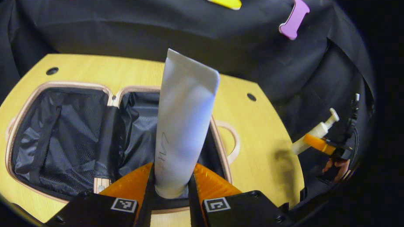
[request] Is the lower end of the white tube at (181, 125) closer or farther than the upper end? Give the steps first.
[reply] Ends: lower (166, 198); upper (194, 51)
Axis, upper to lower (right, down, forward): (-0.19, 0.91, 0.37)
Result: Farther.
